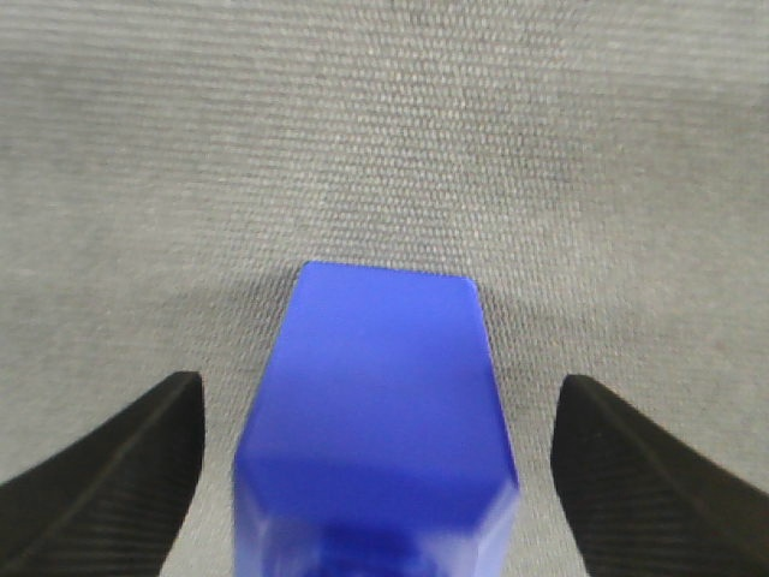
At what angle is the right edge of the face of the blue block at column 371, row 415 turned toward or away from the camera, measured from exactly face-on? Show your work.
Normal (right, down, forward): (0.08, -0.84, -0.54)
Result: 5° away.
